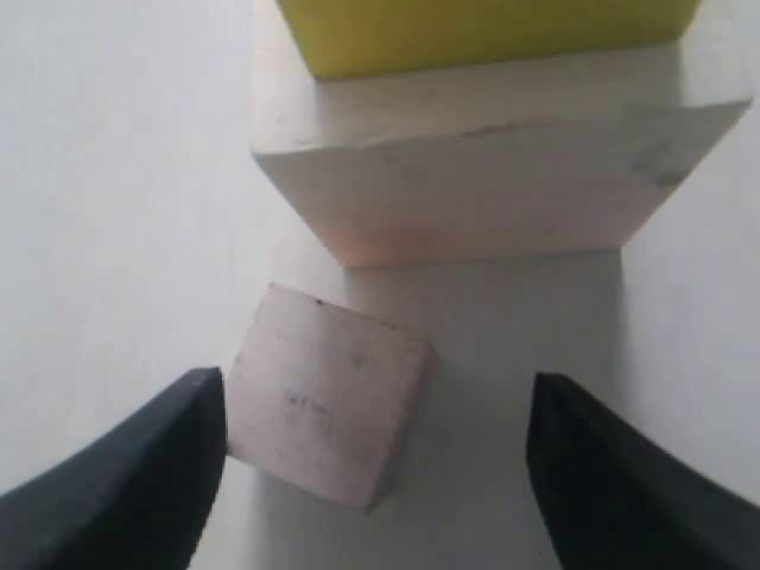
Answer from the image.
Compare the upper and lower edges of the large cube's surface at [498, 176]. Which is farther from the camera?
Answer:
lower
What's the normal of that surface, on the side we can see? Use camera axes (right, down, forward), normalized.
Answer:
[0.04, 0.97, -0.23]
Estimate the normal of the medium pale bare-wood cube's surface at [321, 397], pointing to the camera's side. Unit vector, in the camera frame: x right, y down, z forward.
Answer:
[-0.13, -0.22, -0.97]
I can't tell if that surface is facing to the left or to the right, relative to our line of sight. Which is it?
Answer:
left
